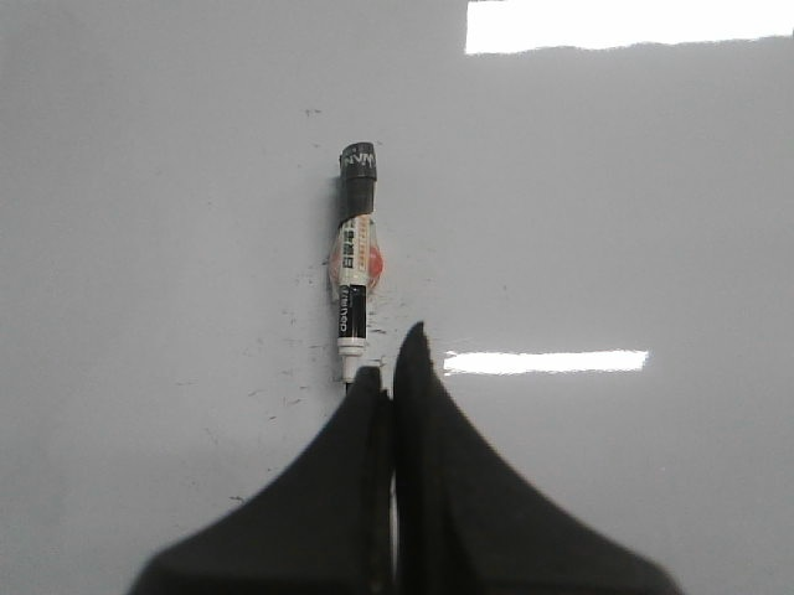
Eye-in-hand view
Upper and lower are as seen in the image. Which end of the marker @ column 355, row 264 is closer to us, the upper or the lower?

Lower

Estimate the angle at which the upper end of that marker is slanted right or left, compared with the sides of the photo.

3 degrees right

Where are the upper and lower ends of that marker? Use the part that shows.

column 360, row 142 and column 349, row 386

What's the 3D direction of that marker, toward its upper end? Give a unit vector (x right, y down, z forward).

x=0.03, y=-0.98, z=0.19

